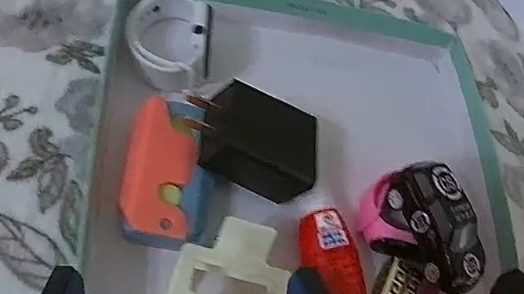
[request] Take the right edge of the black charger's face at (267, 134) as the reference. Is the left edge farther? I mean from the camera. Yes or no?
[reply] no
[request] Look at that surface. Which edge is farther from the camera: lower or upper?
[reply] the upper edge
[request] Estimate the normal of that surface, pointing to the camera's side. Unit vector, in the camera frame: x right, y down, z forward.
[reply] (0.52, -0.36, -0.77)
